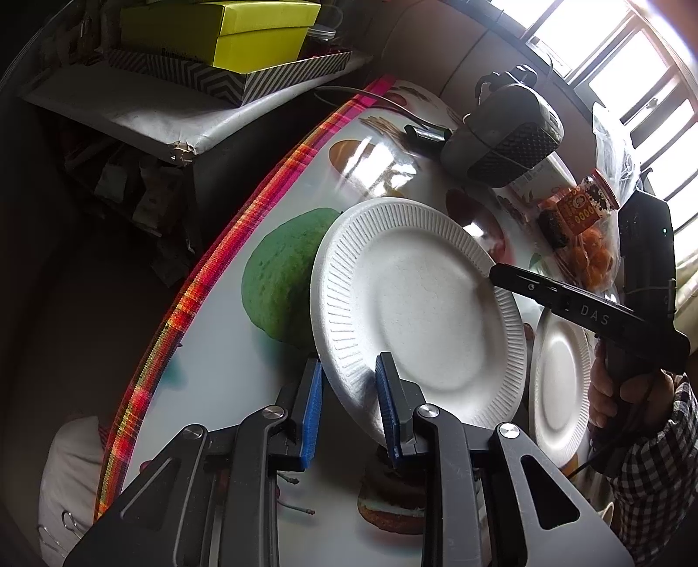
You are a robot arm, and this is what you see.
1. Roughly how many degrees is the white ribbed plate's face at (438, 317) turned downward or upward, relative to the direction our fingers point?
37° upward
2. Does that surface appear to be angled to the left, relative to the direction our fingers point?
no
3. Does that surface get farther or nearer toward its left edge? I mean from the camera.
nearer
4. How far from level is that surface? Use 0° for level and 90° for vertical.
1°
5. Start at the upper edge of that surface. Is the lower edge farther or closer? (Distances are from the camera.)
closer
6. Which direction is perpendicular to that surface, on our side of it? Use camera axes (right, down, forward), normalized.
x=0.36, y=-0.38, z=-0.85
